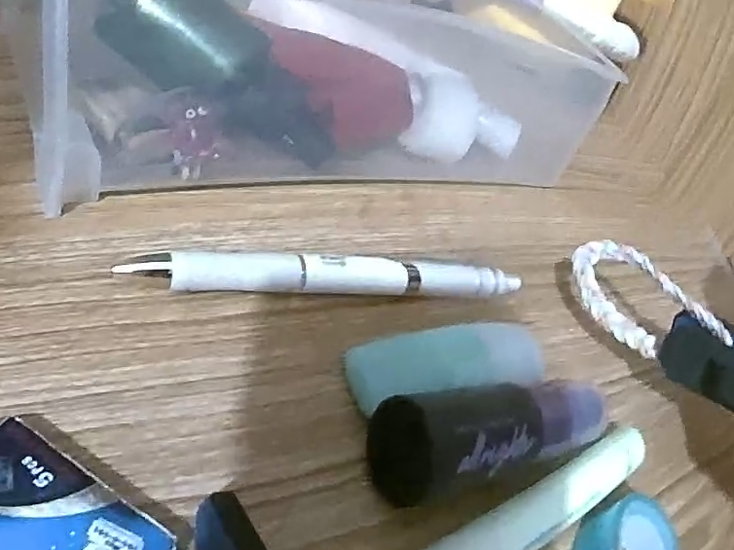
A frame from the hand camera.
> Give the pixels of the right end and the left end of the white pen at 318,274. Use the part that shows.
521,286 and 112,270
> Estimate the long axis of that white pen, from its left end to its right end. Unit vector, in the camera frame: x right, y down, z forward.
x=0.86, y=0.03, z=0.51
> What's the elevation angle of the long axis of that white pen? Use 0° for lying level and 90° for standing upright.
0°
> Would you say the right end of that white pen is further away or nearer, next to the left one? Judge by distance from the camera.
further away
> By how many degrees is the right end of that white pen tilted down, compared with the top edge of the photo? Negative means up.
2
